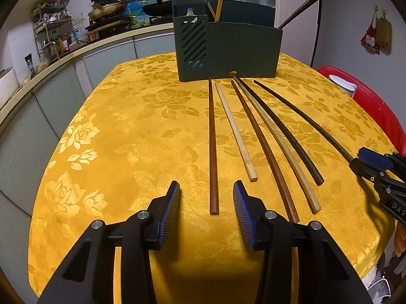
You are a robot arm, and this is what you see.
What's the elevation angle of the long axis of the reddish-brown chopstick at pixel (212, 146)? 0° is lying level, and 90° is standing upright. 1°.
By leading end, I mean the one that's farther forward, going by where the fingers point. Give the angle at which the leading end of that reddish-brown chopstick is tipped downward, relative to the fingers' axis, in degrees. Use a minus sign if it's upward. -31
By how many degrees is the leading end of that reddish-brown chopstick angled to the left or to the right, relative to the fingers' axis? 1° to the right.
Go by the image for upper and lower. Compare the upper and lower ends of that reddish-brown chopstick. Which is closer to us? The lower end.
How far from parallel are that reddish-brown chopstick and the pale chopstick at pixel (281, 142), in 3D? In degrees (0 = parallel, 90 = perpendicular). 9°.
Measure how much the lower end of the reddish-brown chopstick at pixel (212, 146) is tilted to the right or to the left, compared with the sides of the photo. 2° to the right.
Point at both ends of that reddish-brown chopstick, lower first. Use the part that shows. (214, 214) and (210, 77)
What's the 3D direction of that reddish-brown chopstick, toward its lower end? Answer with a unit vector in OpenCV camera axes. x=-0.02, y=0.74, z=-0.67
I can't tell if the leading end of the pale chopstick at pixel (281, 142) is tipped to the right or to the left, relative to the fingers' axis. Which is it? To the left.
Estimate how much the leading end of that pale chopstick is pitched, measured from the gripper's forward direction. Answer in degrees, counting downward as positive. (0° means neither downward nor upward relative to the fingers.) -30
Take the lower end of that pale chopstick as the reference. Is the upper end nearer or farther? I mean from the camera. Farther.
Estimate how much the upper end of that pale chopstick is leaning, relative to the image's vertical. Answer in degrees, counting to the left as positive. 32
